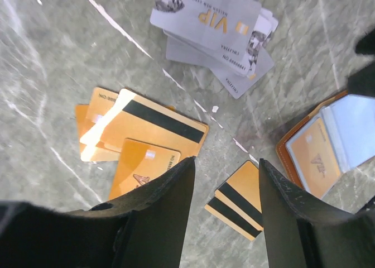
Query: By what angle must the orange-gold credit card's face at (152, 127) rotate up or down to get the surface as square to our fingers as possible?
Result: Turn it down by 34 degrees
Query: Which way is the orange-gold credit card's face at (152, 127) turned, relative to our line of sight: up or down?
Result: Down
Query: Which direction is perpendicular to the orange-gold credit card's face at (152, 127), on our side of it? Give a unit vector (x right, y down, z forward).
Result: (0.08, 0.28, -0.96)
